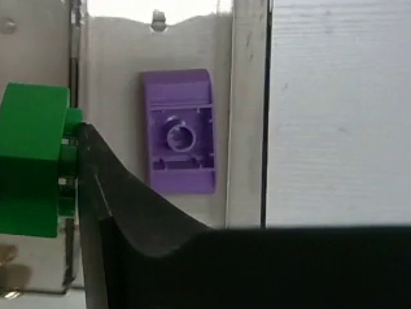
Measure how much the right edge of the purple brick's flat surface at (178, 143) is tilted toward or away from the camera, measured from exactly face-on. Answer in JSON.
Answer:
{"direction": "away", "degrees": 4}
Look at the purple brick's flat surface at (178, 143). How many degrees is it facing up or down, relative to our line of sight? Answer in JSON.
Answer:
{"direction": "down", "degrees": 12}
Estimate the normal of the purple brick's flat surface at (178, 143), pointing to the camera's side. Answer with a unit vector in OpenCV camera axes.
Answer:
x=0.12, y=0.22, z=-0.97
